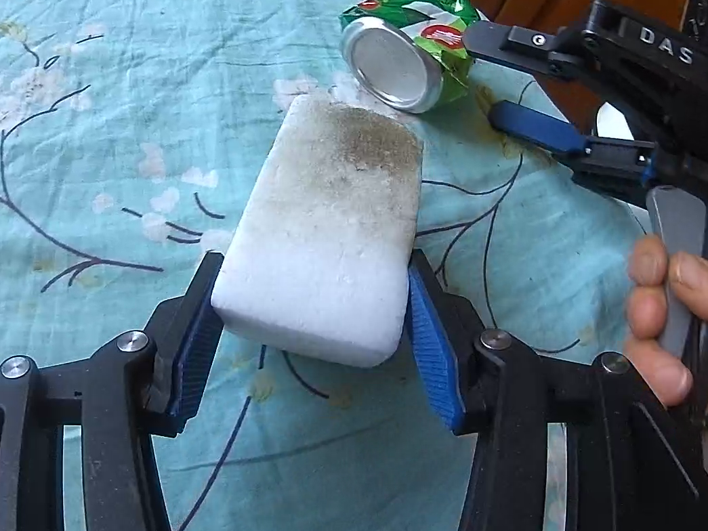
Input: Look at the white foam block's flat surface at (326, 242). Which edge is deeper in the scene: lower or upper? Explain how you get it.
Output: Normal (right, down, forward): (0.20, -0.41, -0.89)
Result: The upper edge.
